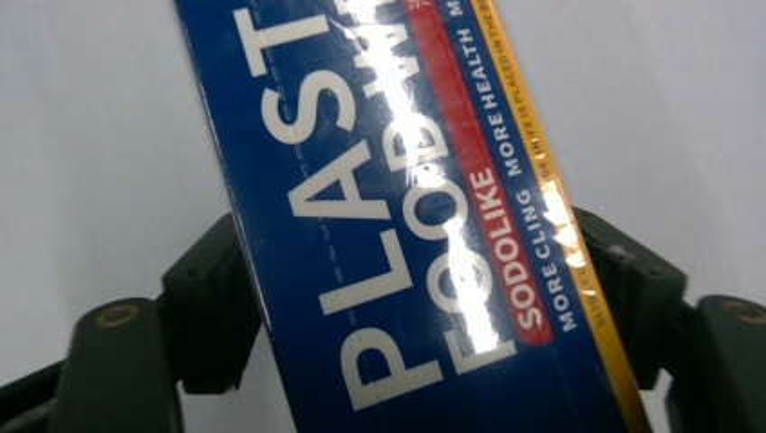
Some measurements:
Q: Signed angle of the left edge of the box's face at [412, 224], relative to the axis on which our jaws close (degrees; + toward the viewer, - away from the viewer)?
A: 4
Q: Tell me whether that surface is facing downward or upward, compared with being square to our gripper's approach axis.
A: up
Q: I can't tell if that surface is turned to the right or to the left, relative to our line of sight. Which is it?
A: right
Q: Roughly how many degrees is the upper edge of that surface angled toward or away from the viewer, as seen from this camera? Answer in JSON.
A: {"direction": "away", "degrees": 5}
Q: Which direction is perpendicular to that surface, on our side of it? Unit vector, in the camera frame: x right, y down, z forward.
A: x=0.08, y=-0.10, z=-0.99
